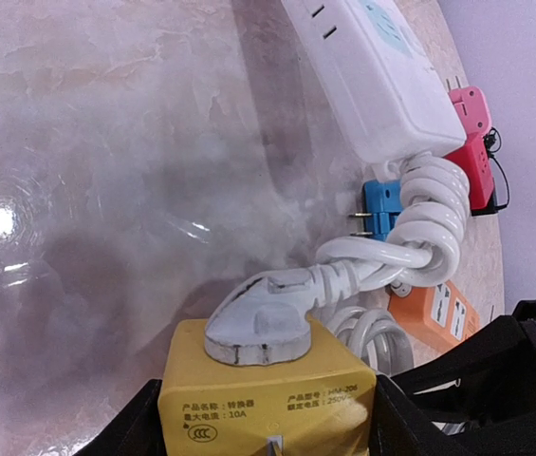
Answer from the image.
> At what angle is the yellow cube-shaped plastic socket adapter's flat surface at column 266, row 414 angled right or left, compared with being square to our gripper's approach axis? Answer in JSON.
{"direction": "right", "degrees": 11}
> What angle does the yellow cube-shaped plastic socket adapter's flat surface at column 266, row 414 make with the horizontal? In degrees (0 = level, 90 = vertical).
29 deg
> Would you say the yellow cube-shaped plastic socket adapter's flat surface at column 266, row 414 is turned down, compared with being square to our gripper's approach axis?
no
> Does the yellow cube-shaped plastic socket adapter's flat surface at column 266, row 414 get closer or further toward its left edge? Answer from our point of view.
closer
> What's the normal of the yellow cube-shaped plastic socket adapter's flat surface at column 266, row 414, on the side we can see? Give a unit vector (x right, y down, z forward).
(0.18, 0.01, -0.98)
